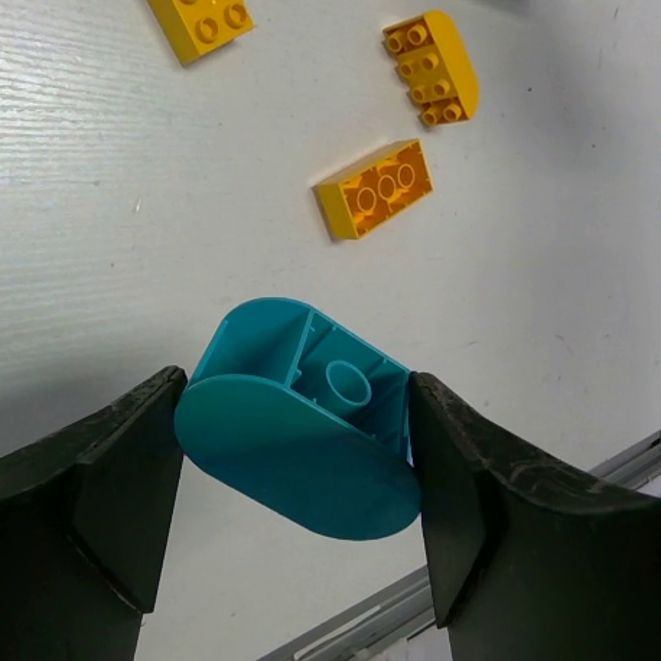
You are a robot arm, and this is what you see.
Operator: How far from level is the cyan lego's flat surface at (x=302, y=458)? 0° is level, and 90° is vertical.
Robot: 50 degrees
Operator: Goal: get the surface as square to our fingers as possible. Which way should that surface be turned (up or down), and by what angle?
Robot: turn it down by 17 degrees
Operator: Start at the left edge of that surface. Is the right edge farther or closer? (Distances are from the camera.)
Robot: closer
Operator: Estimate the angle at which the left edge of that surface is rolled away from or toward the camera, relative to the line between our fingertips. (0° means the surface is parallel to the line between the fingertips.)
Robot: away from the camera by 6 degrees
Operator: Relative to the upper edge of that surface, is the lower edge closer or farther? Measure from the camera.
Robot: farther
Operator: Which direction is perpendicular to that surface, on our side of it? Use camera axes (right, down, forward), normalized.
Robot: [-0.10, 0.56, -0.82]
